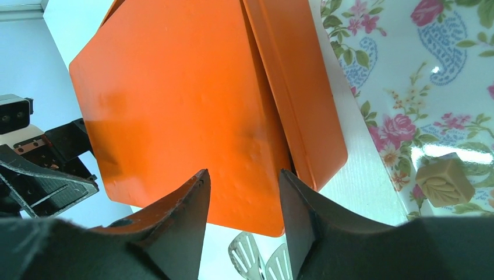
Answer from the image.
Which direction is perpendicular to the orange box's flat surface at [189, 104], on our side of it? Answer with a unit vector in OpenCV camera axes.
(-0.64, 0.27, -0.72)
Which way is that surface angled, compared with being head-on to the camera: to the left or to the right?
left
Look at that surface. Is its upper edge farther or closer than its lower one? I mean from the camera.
closer
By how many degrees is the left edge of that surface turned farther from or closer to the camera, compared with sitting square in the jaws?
39° farther
